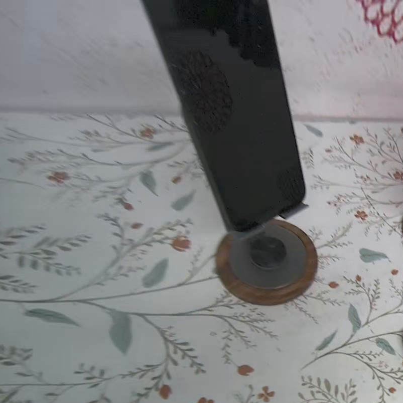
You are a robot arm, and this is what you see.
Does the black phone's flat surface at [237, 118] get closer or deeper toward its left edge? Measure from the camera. closer
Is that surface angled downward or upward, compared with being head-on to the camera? downward
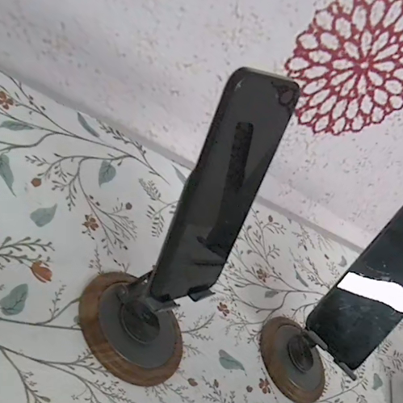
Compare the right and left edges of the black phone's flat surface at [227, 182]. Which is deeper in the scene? the right edge
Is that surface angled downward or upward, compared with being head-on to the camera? downward
